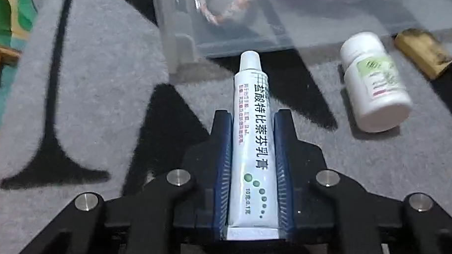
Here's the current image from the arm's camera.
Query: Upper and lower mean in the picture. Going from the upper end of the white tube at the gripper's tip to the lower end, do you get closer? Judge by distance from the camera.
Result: yep
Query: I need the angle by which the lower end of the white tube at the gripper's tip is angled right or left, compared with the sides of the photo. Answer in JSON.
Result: {"direction": "right", "degrees": 1}
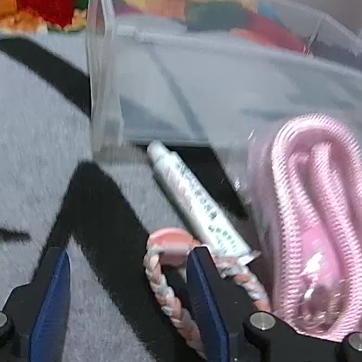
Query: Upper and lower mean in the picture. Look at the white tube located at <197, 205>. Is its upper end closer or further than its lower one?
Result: further
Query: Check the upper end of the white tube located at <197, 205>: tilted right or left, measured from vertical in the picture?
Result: left
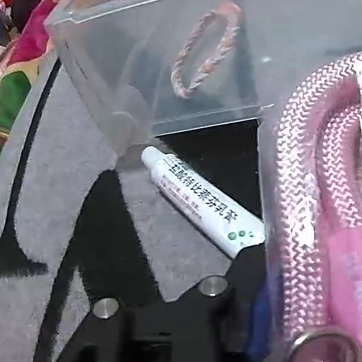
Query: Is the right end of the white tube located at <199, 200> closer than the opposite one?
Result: yep
